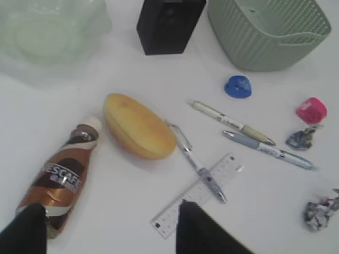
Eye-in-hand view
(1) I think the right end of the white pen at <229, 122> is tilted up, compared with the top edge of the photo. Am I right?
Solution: No
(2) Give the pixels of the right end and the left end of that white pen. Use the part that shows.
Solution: <275, 144> and <188, 101>
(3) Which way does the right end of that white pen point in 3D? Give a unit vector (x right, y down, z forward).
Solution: x=0.88, y=0.47, z=-0.02
